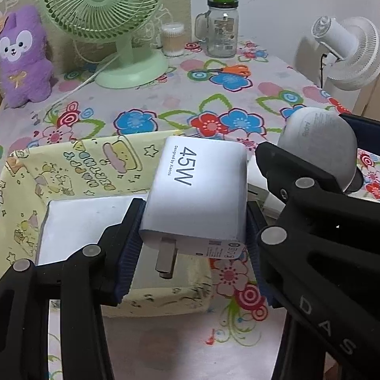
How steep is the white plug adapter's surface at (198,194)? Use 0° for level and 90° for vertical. 6°
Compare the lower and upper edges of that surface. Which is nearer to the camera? The lower edge
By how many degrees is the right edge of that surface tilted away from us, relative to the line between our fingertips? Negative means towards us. -1
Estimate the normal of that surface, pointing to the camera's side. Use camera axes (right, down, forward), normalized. x=-0.01, y=-0.48, z=-0.88
